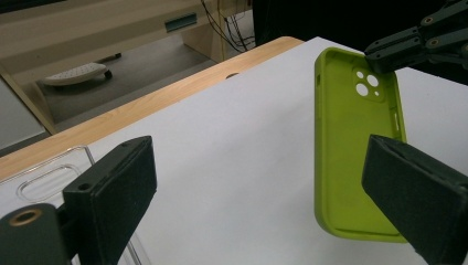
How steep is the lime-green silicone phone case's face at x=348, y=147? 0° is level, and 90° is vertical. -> 33°
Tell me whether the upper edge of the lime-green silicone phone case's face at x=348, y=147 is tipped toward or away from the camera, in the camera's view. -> away
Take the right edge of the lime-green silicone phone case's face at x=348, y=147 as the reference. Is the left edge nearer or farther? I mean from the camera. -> nearer
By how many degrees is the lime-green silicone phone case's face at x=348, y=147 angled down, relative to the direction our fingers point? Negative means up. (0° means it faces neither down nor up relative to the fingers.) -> -37
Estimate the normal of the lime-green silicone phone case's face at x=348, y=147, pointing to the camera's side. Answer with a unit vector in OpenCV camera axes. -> x=0.24, y=-0.31, z=-0.92
